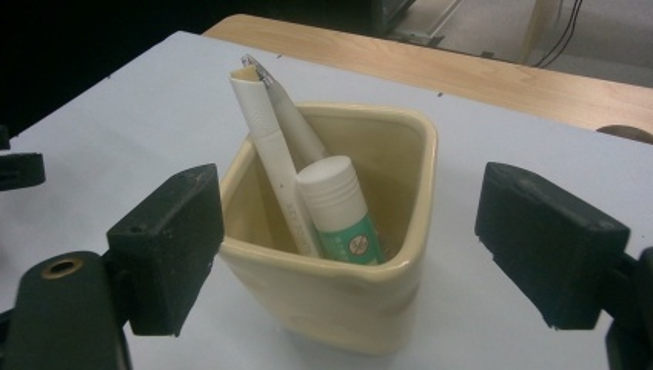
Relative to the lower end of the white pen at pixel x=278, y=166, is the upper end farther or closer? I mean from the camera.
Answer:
closer
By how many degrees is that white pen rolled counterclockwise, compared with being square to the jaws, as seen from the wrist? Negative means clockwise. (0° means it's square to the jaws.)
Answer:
17
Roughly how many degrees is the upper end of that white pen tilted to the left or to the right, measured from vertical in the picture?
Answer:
21 deg to the left
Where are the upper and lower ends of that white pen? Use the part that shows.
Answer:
x=241, y=69 and x=313, y=259
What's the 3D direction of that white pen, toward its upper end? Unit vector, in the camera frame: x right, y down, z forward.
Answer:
x=-0.29, y=-0.89, z=-0.36
